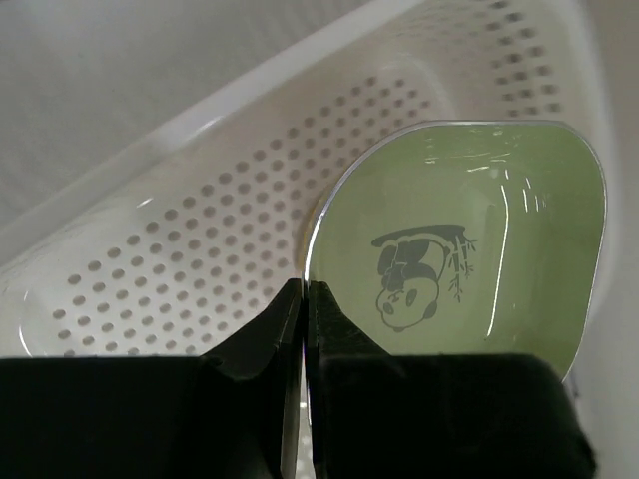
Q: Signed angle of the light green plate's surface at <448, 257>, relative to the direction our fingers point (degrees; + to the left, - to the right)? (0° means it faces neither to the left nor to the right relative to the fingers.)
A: -10
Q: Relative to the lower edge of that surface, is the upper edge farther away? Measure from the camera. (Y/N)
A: N
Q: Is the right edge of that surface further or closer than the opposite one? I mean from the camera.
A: Further.
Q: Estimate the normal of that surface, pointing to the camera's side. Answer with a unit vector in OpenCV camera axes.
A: [0.13, 0.16, -0.98]
